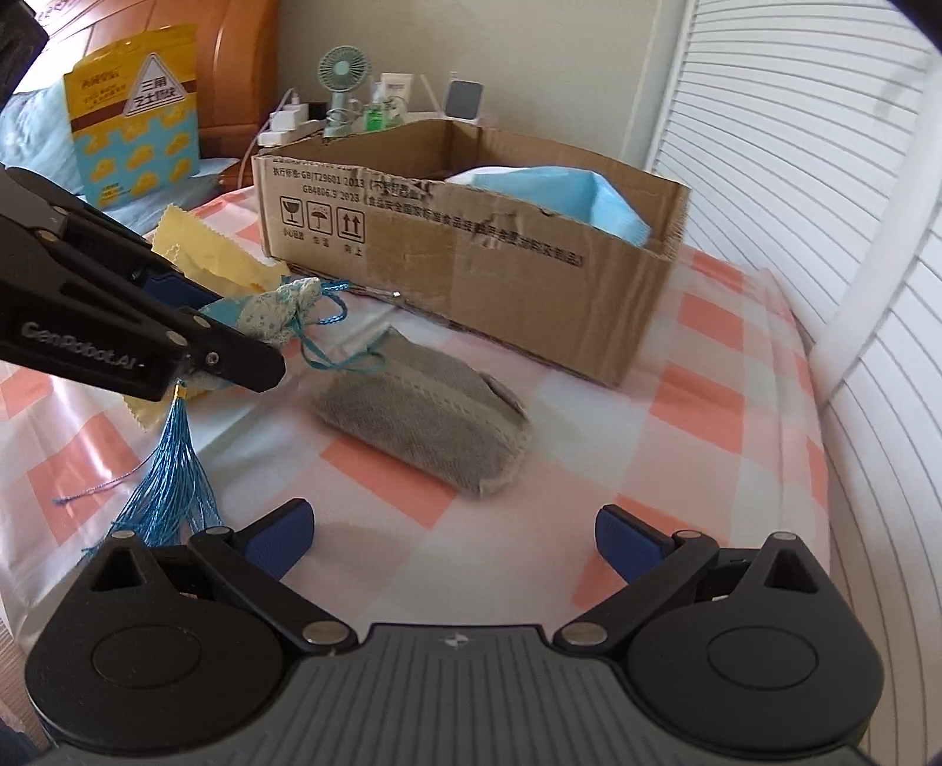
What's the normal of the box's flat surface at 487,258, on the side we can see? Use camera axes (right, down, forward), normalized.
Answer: [-0.45, 0.56, -0.69]
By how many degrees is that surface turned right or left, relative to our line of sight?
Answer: left by 27 deg
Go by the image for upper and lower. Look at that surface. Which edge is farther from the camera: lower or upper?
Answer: lower
